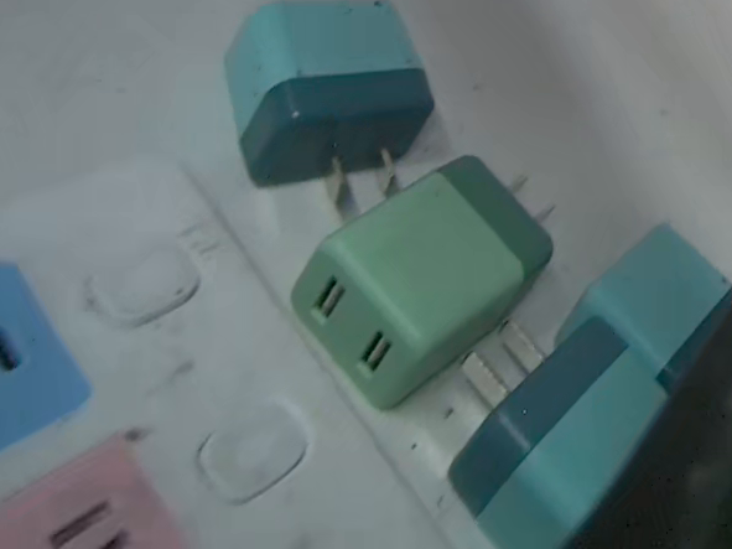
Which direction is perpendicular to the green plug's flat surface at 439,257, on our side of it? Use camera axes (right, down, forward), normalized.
(0.25, -0.53, -0.81)
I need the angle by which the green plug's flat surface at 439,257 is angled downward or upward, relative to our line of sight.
Up by 34 deg.
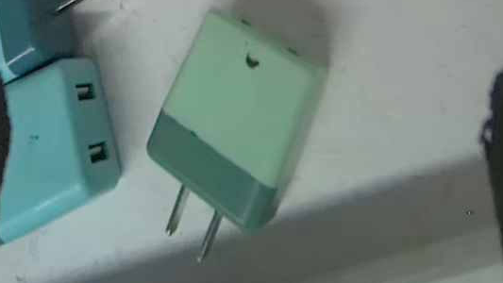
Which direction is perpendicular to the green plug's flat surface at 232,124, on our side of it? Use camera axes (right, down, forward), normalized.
(-0.24, 0.07, -0.97)
